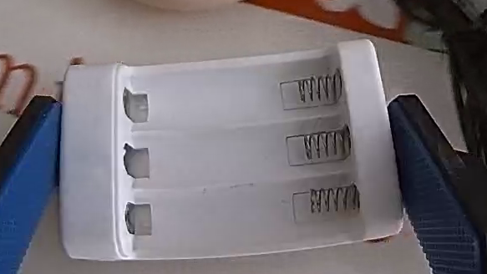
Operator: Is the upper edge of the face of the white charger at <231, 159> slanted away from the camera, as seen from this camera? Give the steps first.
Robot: Normal (right, down, forward): (-0.04, -0.20, -0.98)
Result: Yes.
